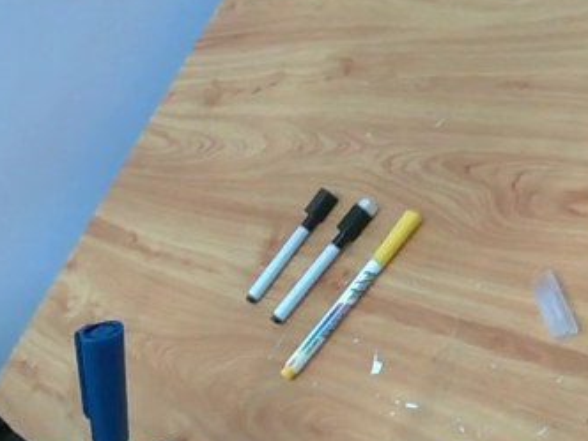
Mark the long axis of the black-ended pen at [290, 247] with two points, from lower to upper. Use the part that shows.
[249, 301] and [331, 193]
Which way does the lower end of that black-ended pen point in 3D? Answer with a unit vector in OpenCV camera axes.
(-0.61, 0.79, -0.04)
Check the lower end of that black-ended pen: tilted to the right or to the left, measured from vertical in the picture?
Left.
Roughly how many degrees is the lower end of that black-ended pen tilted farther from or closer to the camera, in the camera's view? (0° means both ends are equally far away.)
Closer by 1 degree.
